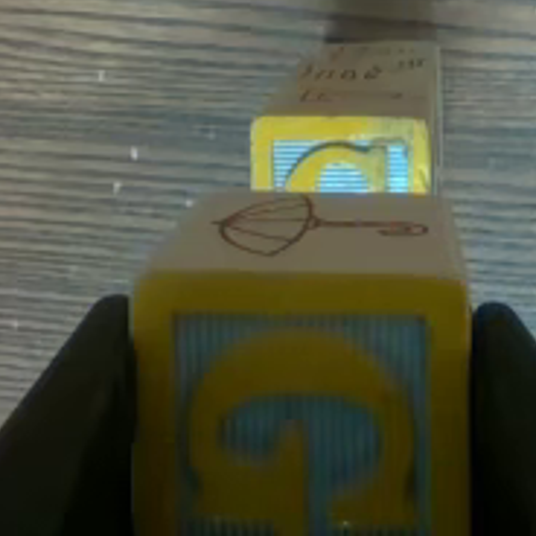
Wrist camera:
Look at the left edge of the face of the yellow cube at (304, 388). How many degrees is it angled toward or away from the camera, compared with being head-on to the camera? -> 7 degrees away from the camera
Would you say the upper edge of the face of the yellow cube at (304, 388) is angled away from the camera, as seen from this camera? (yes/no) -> no
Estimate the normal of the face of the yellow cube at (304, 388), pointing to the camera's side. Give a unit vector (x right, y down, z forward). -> (-0.15, 0.16, -0.98)
